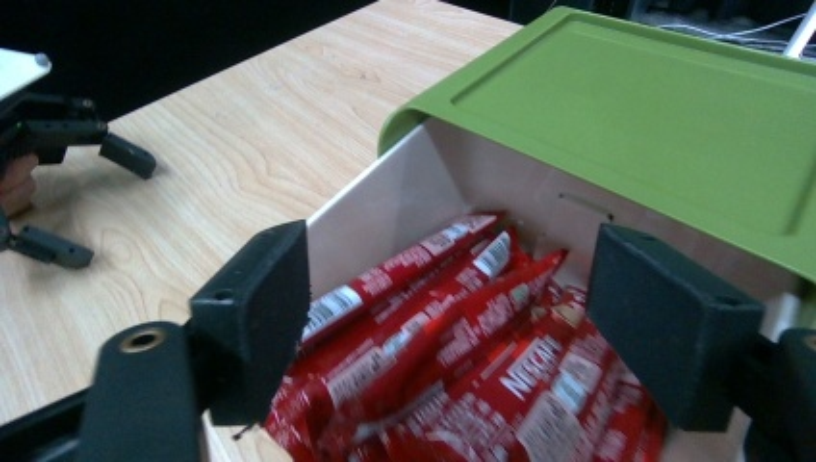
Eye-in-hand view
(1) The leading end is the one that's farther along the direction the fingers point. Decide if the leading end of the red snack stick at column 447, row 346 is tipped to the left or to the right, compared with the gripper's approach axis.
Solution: Right
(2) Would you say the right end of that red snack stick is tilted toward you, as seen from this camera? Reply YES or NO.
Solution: NO
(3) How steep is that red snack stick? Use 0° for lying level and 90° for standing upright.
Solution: 23°
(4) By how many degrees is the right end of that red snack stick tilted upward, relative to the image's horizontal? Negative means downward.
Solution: 38
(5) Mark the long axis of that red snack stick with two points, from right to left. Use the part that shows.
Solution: column 565, row 251 and column 321, row 445
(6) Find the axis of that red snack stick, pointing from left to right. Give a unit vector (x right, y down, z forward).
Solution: (0.65, -0.27, 0.71)
